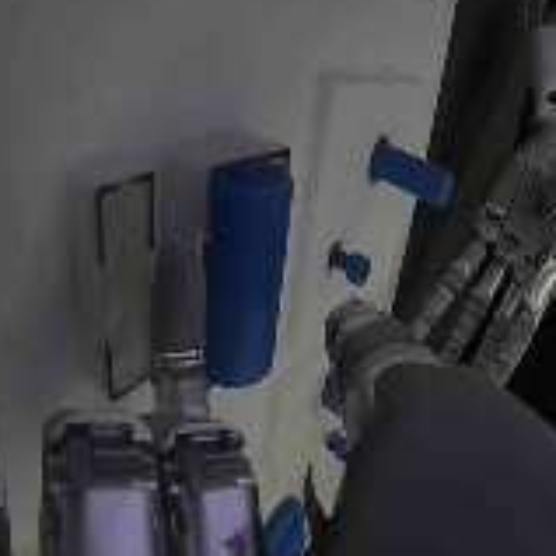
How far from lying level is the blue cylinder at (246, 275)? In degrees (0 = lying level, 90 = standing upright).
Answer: 1 degree.
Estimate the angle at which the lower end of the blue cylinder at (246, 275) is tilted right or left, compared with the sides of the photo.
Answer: 3 degrees left.
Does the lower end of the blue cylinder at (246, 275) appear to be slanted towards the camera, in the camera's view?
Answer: No.
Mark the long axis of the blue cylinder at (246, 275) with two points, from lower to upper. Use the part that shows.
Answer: (241, 388) and (252, 162)
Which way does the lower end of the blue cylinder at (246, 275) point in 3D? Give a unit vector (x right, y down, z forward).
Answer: (-0.09, 0.88, 0.46)
